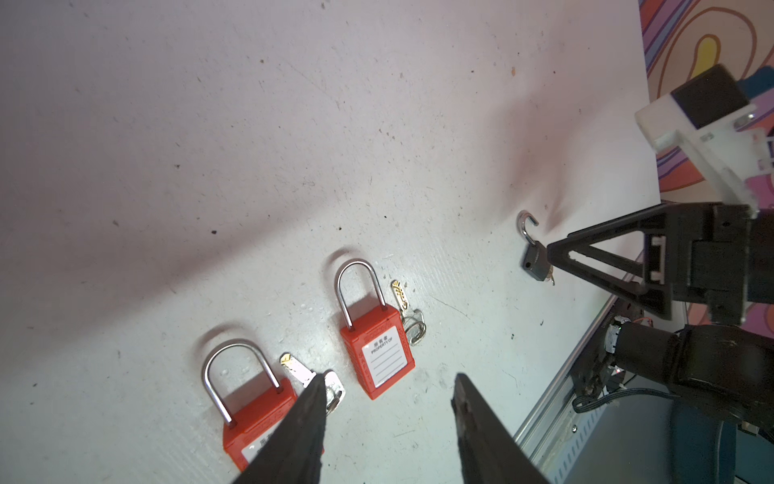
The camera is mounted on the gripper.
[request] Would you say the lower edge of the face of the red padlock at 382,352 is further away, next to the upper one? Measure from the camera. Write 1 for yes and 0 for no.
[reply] 1
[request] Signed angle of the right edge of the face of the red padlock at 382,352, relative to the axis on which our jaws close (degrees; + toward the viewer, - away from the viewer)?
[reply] -30
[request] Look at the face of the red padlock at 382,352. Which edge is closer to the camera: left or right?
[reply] Left
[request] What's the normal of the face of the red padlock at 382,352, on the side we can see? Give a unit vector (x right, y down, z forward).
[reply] [0.50, 0.08, -0.86]
